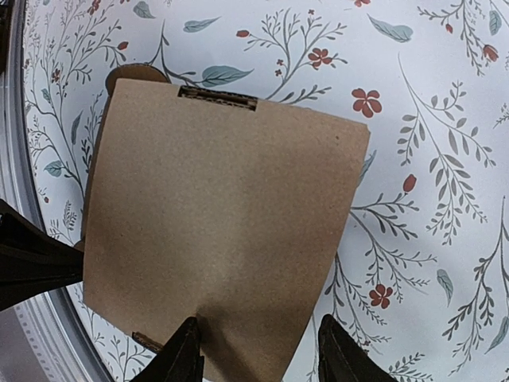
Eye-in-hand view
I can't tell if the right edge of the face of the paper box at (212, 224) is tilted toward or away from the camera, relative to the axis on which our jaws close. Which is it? toward
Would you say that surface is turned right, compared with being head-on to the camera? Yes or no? no
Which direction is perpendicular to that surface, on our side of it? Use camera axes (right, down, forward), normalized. (-0.27, 0.04, -0.96)
